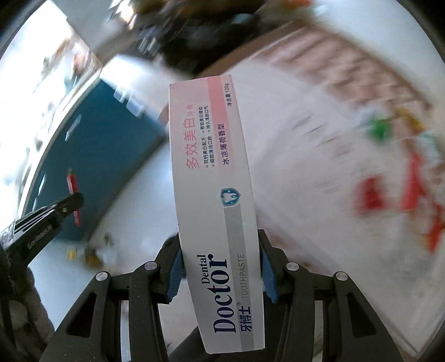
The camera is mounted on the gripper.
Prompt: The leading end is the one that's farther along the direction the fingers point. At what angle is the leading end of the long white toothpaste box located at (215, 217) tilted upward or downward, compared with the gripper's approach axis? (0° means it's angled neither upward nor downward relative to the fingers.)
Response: 70° up

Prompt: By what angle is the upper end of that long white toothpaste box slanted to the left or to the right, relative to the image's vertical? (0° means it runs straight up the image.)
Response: 7° left

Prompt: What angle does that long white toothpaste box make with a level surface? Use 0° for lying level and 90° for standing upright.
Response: 13°

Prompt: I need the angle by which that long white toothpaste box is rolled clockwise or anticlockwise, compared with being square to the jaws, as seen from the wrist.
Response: 7° anticlockwise

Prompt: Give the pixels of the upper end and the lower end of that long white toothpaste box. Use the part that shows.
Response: (200, 77) and (234, 353)

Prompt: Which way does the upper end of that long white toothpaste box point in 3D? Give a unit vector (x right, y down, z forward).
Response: (-0.12, -0.98, 0.13)

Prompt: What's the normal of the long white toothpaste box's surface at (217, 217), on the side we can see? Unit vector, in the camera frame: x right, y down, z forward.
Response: (-0.04, -0.12, -0.99)

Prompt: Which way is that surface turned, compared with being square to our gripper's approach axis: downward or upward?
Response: Up

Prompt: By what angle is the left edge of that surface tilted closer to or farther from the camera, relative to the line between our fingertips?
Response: 3° farther

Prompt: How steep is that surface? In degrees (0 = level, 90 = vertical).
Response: 16°

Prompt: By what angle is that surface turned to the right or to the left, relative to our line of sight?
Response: 4° left

